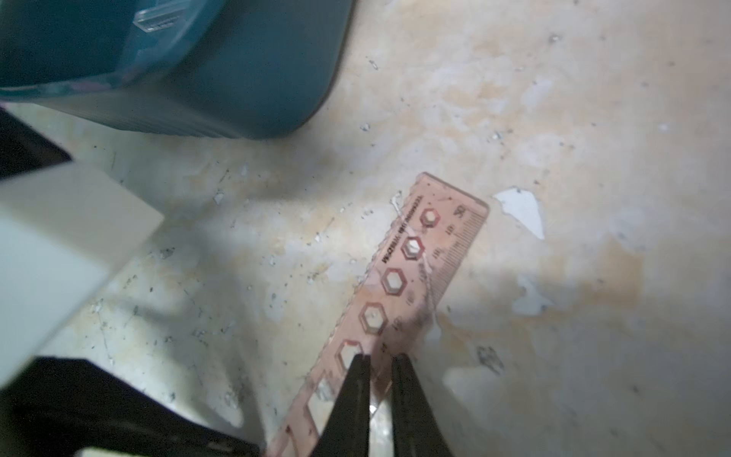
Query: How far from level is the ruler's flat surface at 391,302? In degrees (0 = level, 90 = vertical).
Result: 0 degrees
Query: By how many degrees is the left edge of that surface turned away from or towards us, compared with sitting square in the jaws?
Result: 21 degrees away from us
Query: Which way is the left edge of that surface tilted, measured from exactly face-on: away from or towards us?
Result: away from us
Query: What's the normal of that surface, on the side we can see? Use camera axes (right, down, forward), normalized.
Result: (-0.40, -0.14, -0.91)
